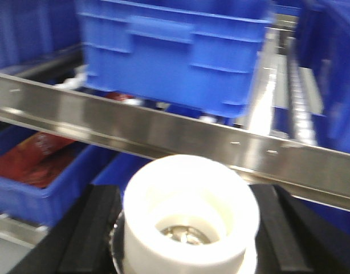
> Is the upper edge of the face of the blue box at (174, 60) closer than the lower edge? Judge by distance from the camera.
Yes
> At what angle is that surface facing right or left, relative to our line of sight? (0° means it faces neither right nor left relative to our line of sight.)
16 deg left
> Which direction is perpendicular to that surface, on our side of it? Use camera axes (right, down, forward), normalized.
(-0.26, 0.60, -0.76)
